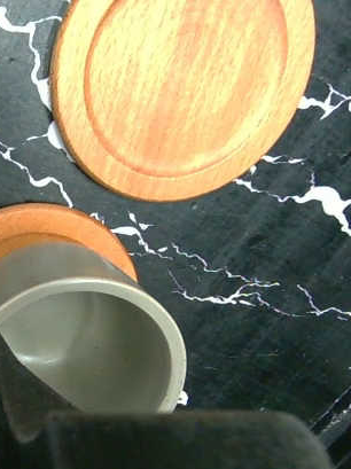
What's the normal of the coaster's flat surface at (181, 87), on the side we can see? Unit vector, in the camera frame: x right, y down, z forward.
x=0.40, y=0.30, z=-0.87
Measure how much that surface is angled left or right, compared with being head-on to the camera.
Right by 24 degrees.
